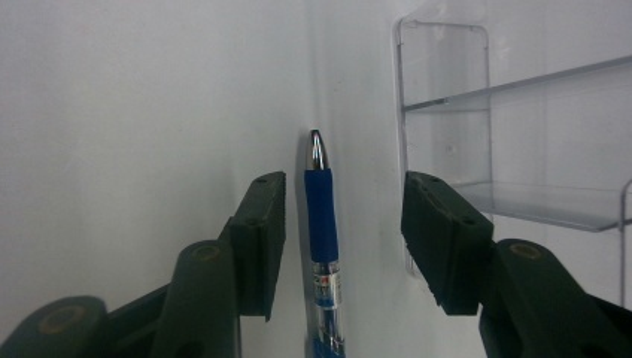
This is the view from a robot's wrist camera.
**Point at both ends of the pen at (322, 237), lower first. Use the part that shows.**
(331, 357) and (314, 130)

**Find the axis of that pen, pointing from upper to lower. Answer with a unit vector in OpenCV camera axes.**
[0.07, 0.99, 0.09]

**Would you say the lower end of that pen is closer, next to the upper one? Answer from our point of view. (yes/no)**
no

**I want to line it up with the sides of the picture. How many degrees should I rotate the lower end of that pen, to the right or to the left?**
turn it 4° to the left

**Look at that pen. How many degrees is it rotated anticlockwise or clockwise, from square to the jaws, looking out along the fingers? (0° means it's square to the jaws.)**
5° anticlockwise

